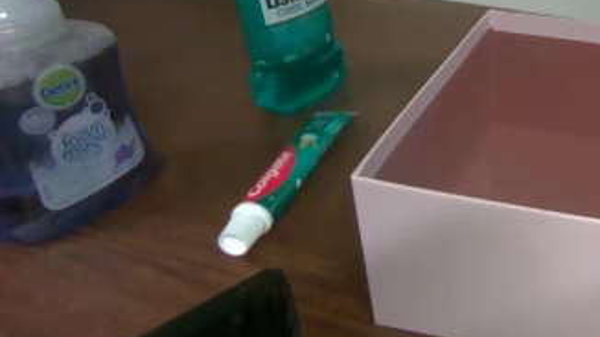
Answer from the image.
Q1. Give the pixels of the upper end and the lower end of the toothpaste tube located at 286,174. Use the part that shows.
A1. 341,104 and 226,253

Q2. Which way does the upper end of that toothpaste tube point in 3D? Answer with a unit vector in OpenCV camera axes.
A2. [0.38, -0.56, 0.74]

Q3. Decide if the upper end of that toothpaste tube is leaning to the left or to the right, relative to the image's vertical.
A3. to the right

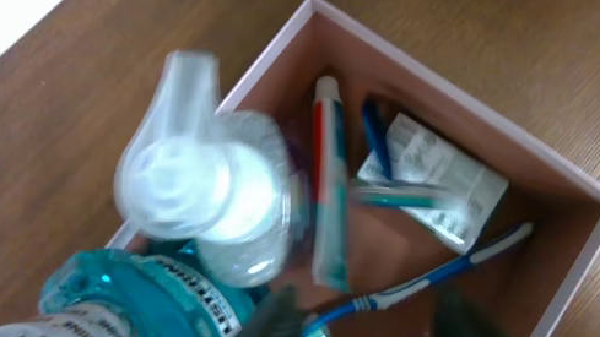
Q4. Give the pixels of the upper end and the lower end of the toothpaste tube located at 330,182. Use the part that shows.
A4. 327,76 and 333,291

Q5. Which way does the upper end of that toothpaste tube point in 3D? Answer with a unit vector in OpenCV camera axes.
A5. [0.00, -0.94, 0.35]

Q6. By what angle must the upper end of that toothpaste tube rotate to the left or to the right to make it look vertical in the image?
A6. turn it to the right by 1°

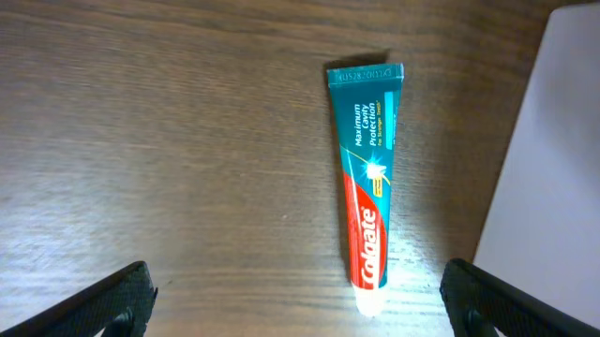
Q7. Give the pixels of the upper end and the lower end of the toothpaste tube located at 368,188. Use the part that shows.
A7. 366,65 and 368,315

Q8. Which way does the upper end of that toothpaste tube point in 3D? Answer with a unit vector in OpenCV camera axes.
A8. [-0.08, -0.95, -0.31]

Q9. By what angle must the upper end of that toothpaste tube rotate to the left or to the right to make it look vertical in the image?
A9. 0°

